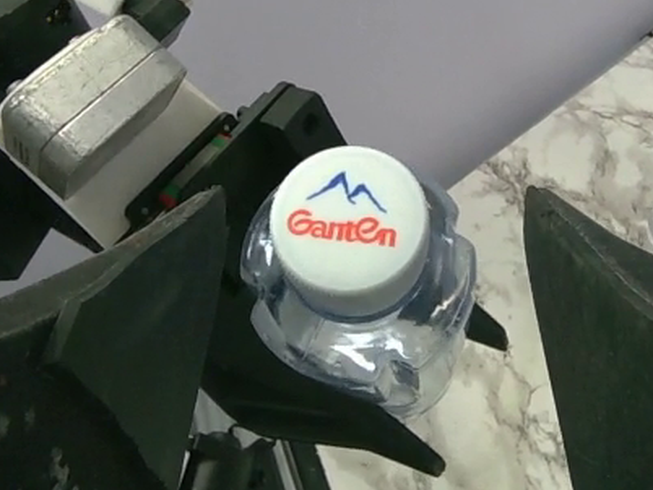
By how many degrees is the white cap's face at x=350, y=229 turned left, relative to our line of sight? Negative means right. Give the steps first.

Normal (right, down, forward): x=-0.16, y=-0.22, z=-0.96
Result: 7

